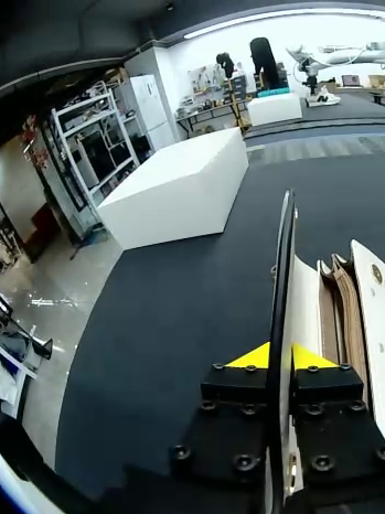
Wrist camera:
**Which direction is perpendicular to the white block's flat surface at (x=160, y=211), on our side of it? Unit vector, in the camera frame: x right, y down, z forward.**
x=-0.28, y=0.69, z=-0.67

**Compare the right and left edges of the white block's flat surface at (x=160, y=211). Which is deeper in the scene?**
left

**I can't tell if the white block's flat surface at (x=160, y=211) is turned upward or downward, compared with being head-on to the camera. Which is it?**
down

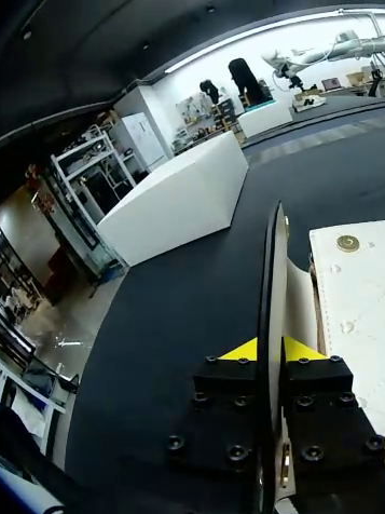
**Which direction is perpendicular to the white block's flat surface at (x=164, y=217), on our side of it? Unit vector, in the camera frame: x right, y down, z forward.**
x=-0.27, y=0.62, z=-0.74

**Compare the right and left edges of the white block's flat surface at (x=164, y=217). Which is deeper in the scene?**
left

